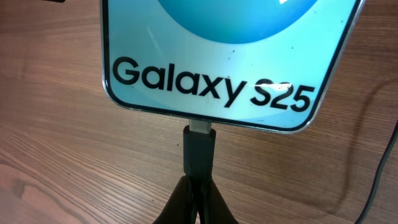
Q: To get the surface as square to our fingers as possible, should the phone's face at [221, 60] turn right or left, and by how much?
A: turn it 3° right
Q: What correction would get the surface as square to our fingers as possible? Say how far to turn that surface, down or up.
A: turn it 4° down
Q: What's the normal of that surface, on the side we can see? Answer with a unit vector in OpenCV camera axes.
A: x=-0.06, y=0.35, z=-0.94
